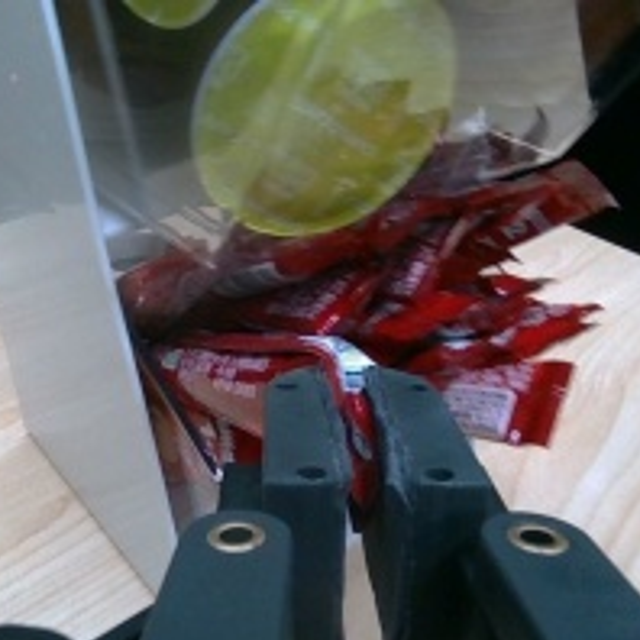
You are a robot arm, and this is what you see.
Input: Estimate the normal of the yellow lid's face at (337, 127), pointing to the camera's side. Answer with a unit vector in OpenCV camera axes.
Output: x=0.43, y=0.75, z=-0.50
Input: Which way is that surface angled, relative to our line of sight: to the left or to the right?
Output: right
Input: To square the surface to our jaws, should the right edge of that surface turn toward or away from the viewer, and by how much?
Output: turn it 24 degrees toward the viewer
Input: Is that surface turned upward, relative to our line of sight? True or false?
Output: false
